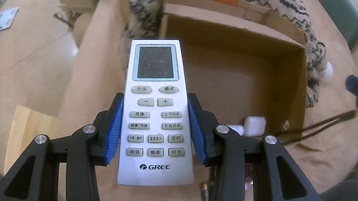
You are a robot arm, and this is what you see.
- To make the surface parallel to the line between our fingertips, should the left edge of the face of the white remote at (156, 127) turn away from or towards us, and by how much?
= 0 degrees
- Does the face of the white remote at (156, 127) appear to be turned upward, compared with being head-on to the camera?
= yes
